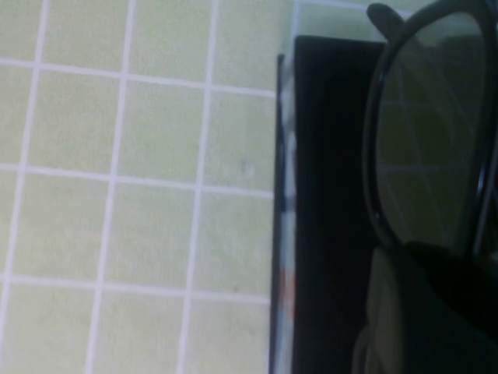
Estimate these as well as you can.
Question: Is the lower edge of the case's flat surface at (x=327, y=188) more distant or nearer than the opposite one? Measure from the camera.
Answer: Nearer.

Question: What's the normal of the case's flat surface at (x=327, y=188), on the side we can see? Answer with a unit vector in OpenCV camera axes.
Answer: [-0.02, -0.17, -0.99]

